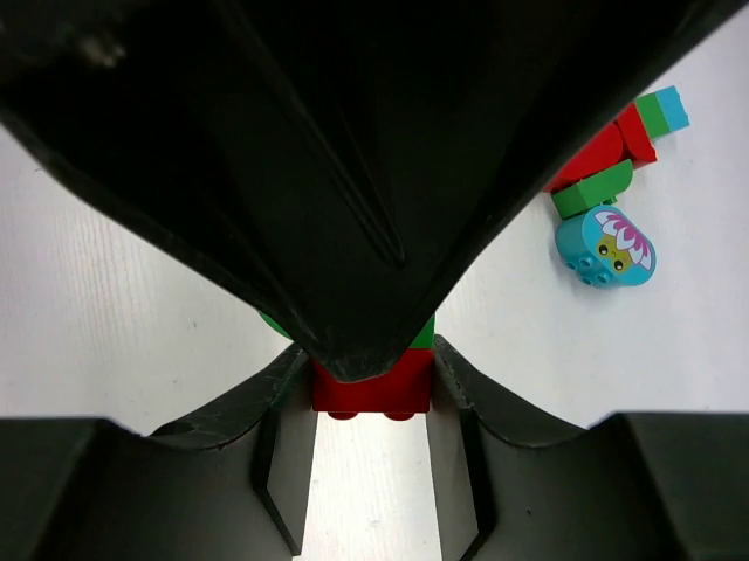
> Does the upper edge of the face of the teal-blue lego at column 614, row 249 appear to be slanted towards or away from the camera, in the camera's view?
away
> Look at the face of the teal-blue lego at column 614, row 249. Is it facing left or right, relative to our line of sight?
right
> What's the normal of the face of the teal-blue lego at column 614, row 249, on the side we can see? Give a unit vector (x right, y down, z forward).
(0.19, -0.08, -0.98)
